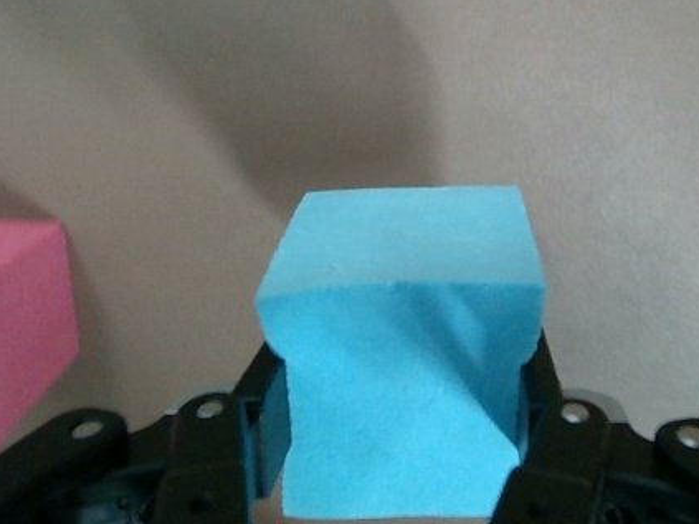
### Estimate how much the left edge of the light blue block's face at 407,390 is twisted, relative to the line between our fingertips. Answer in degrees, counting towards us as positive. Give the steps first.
Normal (right, down, forward): [-0.14, 0.49, -0.86]
Line between the fingertips: [0.99, 0.00, -0.16]
Result: 0

